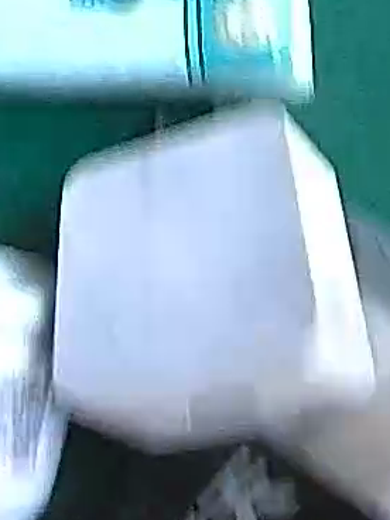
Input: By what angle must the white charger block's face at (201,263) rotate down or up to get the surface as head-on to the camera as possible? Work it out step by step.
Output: Normal (right, down, forward): x=-0.46, y=-0.34, z=-0.82
Result: Turn it down by 22°
